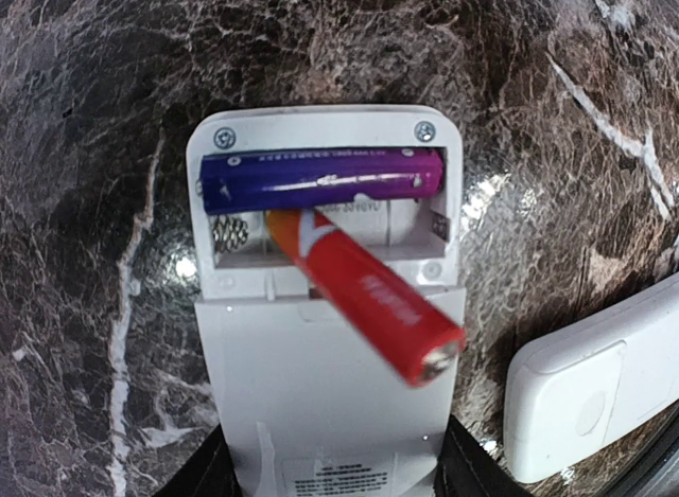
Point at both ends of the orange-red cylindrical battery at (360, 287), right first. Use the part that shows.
(446, 368) and (275, 205)
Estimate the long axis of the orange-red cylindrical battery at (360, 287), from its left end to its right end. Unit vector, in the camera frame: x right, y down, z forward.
x=0.52, y=0.46, z=-0.72
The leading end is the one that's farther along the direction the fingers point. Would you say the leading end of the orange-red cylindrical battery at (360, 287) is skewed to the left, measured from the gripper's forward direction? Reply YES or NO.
YES
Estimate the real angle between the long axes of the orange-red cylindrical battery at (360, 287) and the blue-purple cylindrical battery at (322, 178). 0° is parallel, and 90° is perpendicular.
67 degrees.
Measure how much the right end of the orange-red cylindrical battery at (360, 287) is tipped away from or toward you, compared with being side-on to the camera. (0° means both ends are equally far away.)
Toward me by 45 degrees.
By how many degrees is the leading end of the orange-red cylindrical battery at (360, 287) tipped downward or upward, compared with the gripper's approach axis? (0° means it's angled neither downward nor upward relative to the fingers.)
Upward by 8 degrees.
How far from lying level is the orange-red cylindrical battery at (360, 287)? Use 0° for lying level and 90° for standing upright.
59 degrees.
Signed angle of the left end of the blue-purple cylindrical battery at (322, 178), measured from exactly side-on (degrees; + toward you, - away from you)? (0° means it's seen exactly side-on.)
5
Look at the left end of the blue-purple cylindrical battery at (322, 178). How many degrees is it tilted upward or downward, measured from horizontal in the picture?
Downward by 4 degrees.
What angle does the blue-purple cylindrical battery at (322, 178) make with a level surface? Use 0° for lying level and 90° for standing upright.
3 degrees.
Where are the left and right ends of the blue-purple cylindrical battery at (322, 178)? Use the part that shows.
(201, 188) and (443, 172)
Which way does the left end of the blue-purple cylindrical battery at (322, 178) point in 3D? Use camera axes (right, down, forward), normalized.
x=-0.99, y=0.08, z=-0.11
